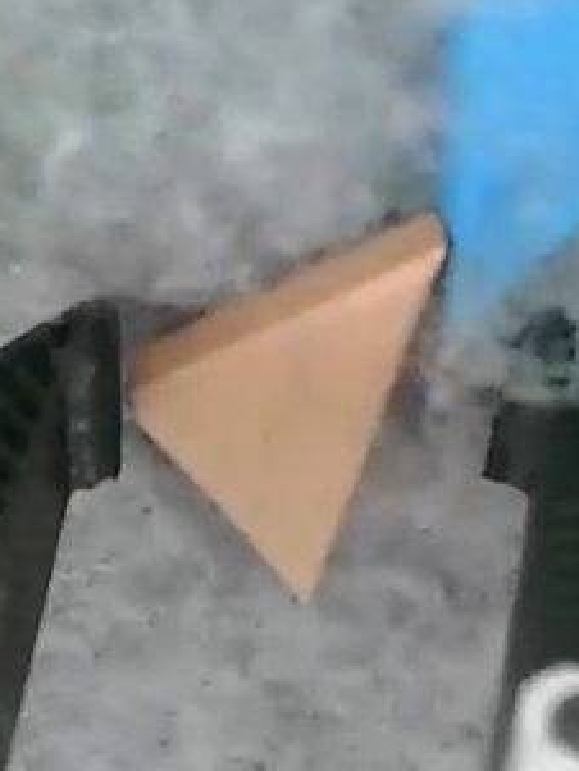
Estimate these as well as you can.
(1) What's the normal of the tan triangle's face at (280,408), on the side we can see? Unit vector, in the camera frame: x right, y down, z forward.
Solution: (-0.06, 0.60, -0.80)
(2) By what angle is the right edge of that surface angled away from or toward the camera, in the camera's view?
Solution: 5 deg toward the camera
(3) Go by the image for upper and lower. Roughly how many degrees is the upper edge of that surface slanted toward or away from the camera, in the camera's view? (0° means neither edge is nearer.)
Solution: 38 deg toward the camera
